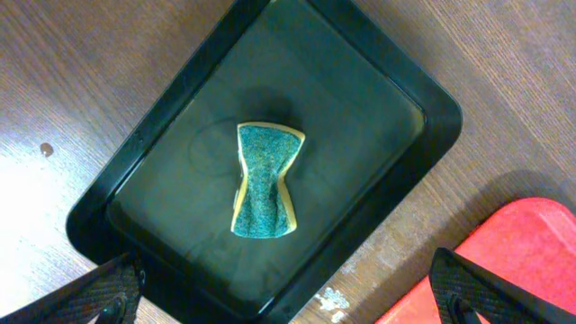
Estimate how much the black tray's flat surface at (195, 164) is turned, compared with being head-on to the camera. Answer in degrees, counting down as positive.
10
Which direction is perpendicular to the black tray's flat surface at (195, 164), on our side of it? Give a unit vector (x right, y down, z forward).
[0.05, 0.16, -0.99]
